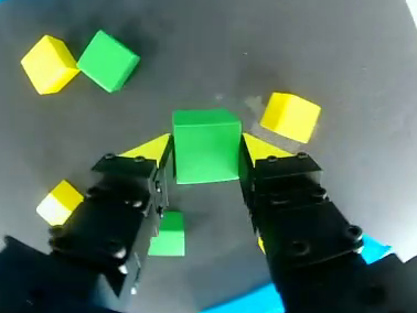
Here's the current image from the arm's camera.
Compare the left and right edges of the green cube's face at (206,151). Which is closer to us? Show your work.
Normal (right, down, forward): [0.17, 0.30, -0.94]
Result: the left edge
